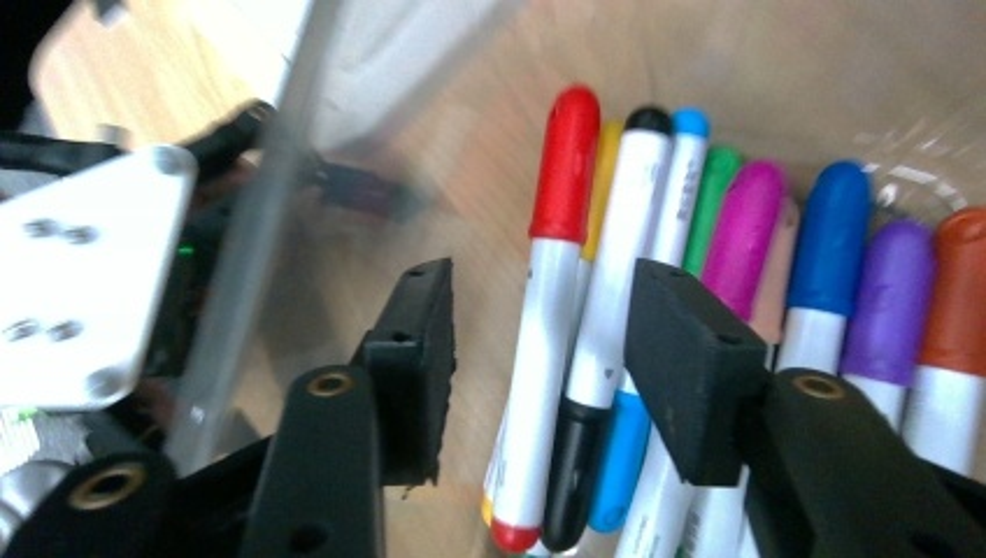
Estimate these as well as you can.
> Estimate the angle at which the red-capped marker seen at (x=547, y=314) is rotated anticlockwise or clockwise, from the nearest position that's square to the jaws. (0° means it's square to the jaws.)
Clockwise by 8 degrees.
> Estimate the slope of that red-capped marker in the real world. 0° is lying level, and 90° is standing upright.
8 degrees.
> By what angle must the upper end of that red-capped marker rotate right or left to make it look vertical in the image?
Turn it left by 8 degrees.
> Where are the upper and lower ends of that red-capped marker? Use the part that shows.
(x=580, y=86) and (x=511, y=552)
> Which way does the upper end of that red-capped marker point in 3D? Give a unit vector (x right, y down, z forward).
[0.14, -0.99, -0.06]
